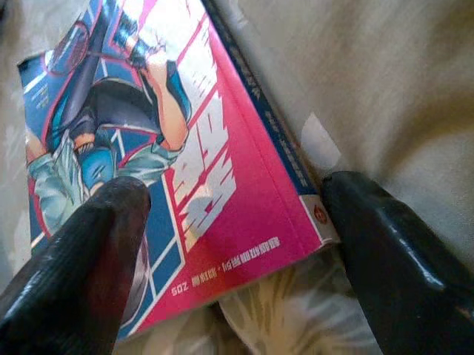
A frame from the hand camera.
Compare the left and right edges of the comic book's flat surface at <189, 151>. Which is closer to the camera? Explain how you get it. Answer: Normal (right, down, forward): [-0.56, -0.15, -0.82]
Result: Right.
